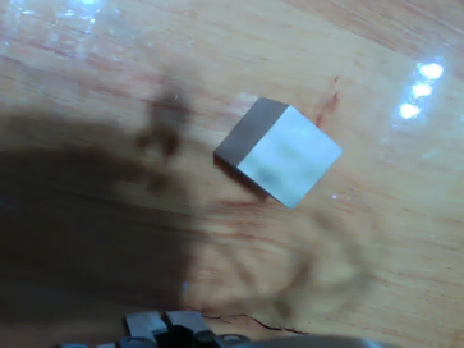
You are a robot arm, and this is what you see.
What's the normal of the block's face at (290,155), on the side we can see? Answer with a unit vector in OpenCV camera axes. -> (0.31, 0.23, -0.92)
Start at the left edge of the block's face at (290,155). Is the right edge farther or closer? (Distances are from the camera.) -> farther
